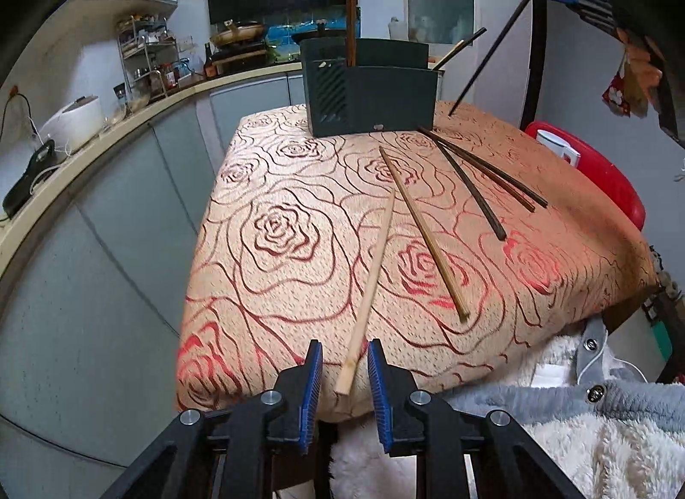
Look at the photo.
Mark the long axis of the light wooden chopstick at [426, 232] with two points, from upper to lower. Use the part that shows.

[378, 148] and [465, 320]

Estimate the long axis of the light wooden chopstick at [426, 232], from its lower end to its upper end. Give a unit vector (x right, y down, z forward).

(-0.10, -0.67, 0.73)

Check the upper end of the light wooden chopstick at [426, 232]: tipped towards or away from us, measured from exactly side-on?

away from us

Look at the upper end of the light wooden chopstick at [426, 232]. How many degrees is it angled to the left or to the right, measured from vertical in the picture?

to the left by 27 degrees

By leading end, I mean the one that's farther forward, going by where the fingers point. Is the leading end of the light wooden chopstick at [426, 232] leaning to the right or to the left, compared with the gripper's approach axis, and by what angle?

to the left by 7 degrees

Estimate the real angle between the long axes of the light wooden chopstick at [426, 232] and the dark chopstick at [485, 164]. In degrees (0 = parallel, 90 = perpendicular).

25 degrees

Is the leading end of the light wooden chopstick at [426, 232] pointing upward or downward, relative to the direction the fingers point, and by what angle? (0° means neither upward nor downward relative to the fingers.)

upward by 35 degrees

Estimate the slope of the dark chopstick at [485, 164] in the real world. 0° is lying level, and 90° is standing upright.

1 degree

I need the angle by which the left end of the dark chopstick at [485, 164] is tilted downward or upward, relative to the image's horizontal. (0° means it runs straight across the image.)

upward by 30 degrees

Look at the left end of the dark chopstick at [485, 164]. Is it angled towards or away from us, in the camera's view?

away from us

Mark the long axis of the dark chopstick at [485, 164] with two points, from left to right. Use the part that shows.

[418, 130] and [547, 205]

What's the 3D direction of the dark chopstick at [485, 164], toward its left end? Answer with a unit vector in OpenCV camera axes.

(-0.51, -0.58, 0.63)

